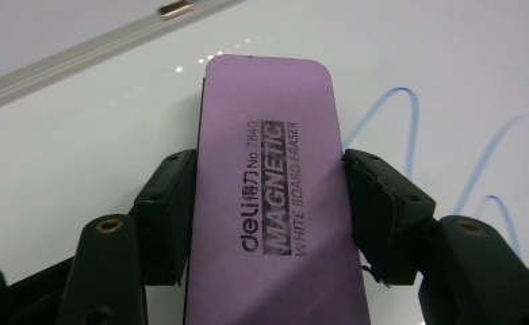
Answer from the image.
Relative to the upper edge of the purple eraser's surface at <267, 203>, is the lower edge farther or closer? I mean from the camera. Closer.
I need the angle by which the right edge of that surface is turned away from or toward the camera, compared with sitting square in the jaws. Away by 4°.
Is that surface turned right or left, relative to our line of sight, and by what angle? Right by 9°.
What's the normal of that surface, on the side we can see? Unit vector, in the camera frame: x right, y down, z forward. [0.14, -0.42, -0.90]
